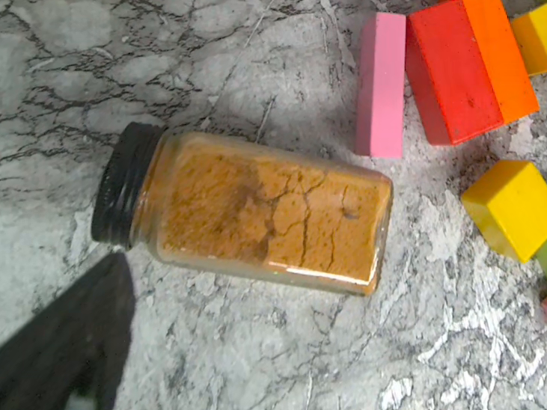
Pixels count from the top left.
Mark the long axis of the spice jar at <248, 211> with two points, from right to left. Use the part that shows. <385, 240> and <101, 180>
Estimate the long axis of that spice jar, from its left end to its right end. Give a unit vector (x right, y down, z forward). x=0.97, y=0.21, z=0.12
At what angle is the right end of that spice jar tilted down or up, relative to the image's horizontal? down by 12°
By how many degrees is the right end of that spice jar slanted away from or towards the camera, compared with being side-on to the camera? away from the camera by 5°
